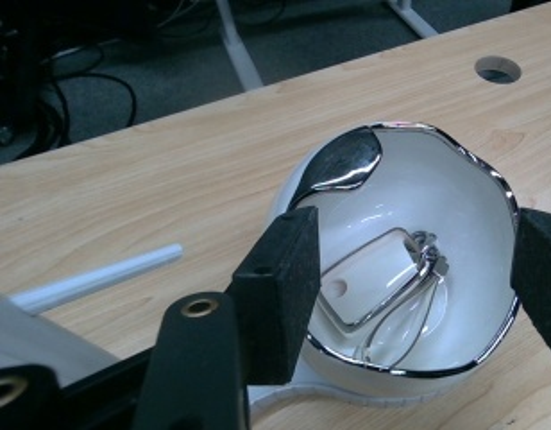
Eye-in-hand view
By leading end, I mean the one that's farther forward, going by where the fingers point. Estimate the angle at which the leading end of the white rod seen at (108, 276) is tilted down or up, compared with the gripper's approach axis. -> 4 degrees down
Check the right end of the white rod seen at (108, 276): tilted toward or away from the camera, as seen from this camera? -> away
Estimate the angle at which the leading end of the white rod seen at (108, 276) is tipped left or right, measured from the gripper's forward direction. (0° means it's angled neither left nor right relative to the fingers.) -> 24 degrees right
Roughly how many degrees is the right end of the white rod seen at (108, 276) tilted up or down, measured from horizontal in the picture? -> 19 degrees up
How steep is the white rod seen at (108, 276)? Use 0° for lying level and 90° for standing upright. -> 36 degrees
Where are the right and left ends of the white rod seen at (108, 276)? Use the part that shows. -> (182, 250) and (14, 309)
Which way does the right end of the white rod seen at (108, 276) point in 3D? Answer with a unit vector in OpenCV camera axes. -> x=0.62, y=-0.22, z=0.76
